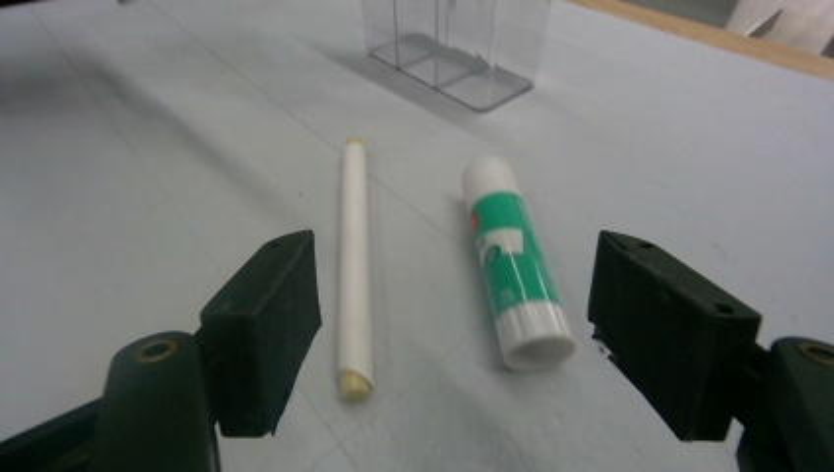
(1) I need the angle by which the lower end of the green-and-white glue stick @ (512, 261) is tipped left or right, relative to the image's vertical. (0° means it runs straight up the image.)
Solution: 15° right
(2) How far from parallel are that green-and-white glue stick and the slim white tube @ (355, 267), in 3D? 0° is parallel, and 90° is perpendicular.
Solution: 2°
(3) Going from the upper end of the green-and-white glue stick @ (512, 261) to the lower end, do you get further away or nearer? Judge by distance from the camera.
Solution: nearer
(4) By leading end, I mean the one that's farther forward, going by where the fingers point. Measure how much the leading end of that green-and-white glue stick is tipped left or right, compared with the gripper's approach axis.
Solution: 4° left
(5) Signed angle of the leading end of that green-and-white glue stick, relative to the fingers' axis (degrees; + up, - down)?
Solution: 31
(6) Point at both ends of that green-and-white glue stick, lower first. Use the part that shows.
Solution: (541, 368) and (483, 159)
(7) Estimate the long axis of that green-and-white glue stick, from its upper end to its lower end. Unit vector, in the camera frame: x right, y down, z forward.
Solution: (0.07, 0.74, -0.67)
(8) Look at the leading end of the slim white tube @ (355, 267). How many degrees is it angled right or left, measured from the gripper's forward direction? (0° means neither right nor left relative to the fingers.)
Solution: 7° left
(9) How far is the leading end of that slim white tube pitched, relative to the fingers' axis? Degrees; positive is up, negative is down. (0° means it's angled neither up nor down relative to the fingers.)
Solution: 30
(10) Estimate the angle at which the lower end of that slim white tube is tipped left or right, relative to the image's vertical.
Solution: 0°
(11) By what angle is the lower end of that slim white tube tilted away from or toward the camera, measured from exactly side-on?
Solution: 43° toward the camera
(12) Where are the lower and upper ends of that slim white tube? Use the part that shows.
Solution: (356, 400) and (354, 138)
